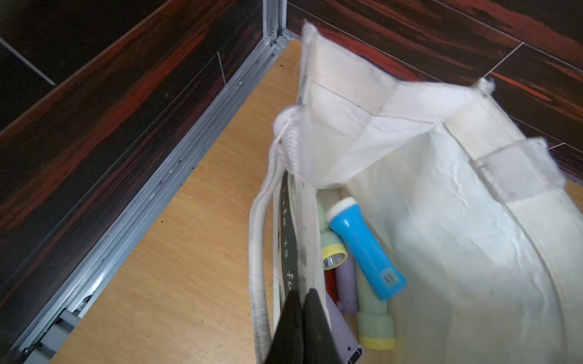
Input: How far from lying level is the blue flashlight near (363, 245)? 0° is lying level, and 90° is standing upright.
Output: 9°
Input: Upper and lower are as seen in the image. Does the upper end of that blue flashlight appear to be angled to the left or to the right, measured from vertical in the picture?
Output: left
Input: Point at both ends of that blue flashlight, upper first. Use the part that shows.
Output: (337, 202) and (394, 296)
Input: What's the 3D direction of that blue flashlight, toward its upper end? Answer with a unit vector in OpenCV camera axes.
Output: (-0.53, -0.84, 0.10)
